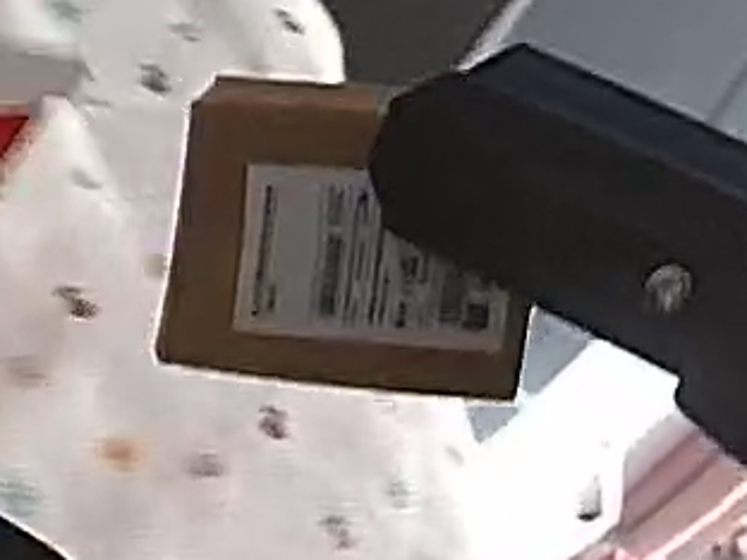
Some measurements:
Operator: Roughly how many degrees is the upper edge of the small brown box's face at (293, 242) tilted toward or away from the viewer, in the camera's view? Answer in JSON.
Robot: {"direction": "toward", "degrees": 19}
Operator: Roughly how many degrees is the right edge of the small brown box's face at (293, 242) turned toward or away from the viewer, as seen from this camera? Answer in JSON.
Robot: {"direction": "toward", "degrees": 8}
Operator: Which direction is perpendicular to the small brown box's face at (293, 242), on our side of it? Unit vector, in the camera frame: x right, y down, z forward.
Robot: (-0.07, 0.35, -0.93)
